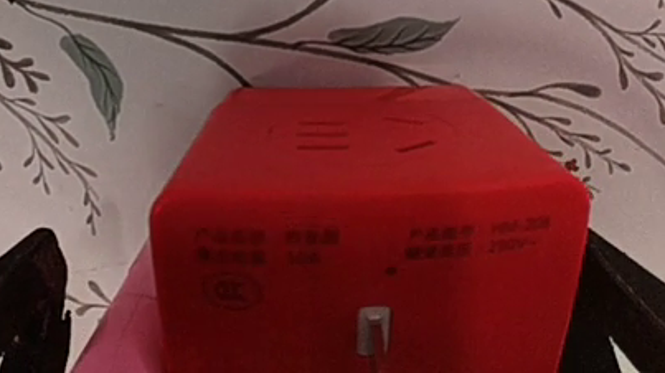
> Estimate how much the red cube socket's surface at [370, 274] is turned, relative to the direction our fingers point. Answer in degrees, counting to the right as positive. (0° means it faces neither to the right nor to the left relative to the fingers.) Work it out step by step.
Normal (right, down, forward): x=0.03, y=0.36, z=-0.93
Fingers: x=-0.06, y=-0.72, z=0.69
Result: -2
